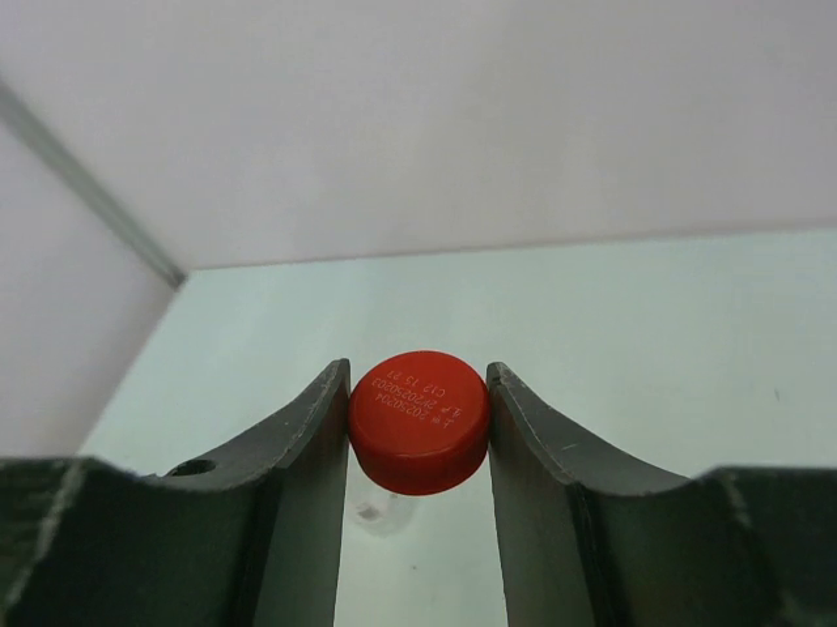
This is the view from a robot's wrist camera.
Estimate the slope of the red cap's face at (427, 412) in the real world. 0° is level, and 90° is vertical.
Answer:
15 degrees
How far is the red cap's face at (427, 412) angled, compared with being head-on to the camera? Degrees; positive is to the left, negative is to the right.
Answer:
7
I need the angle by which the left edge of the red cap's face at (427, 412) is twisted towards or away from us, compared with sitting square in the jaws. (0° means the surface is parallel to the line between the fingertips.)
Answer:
away by 5 degrees
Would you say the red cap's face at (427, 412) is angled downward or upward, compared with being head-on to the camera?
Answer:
up
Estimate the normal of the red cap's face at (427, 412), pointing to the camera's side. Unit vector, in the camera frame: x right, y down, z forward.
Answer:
(-0.10, -0.75, -0.65)
